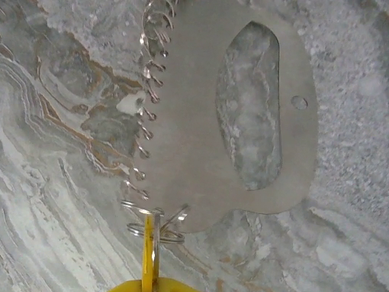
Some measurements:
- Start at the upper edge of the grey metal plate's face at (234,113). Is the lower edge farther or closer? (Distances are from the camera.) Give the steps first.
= Normal (right, down, forward): x=0.06, y=-0.26, z=-0.96
Result: Closer
